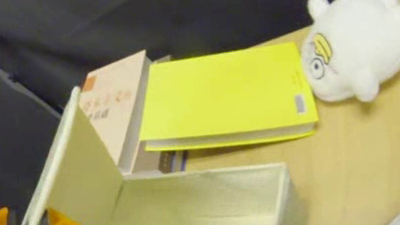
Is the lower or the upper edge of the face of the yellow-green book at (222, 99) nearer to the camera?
The lower edge.
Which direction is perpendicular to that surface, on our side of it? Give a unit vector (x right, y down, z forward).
x=-0.15, y=-0.54, z=-0.83
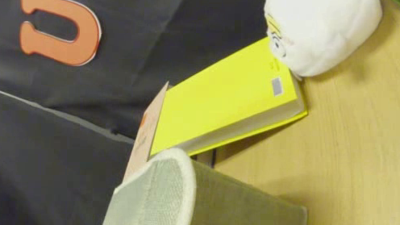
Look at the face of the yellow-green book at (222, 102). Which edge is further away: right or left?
The left edge.
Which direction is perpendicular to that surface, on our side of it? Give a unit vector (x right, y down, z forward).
x=-0.64, y=-0.52, z=-0.57
